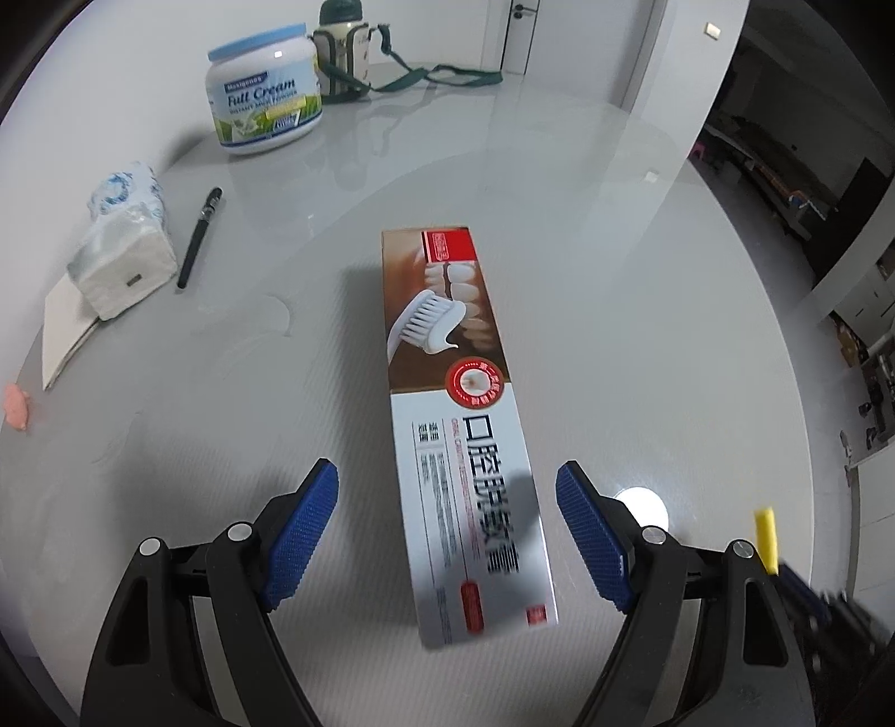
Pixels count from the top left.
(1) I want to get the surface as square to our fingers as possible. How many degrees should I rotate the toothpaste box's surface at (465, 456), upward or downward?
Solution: turn it down by 43°
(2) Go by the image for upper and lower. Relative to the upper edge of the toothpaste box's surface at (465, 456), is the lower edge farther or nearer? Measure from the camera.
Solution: nearer
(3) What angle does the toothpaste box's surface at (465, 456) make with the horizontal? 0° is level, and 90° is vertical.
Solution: 0°
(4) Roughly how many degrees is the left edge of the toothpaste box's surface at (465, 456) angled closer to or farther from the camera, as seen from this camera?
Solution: closer by 7°
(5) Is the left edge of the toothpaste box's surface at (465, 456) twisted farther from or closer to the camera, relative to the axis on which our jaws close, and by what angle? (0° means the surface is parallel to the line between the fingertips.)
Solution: closer by 4°
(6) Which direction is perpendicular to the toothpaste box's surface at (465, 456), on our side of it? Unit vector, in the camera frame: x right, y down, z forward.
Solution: (0.08, -0.49, -0.87)
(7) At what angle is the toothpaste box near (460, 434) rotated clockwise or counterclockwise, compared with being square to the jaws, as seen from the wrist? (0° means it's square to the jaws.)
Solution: CCW by 11°
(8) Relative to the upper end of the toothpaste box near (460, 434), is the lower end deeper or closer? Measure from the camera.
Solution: closer
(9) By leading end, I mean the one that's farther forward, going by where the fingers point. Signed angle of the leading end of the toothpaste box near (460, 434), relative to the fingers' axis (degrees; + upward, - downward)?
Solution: 47
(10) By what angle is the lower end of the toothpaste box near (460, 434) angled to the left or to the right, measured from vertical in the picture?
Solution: right by 9°
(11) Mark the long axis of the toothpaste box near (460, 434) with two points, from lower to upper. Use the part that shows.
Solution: (493, 641) and (426, 224)
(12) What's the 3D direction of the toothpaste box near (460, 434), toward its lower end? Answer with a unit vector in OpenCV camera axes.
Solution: (0.14, 0.87, -0.48)
